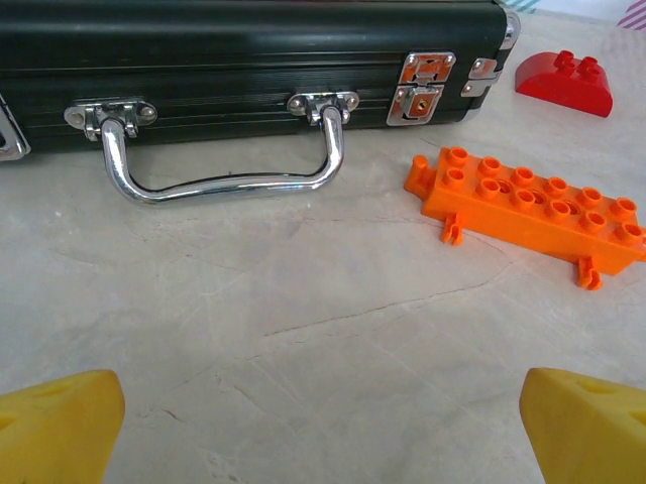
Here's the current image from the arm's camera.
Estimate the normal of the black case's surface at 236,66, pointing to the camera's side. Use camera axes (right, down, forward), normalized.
[0.28, 0.72, -0.63]

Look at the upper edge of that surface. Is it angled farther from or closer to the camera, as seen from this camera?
closer

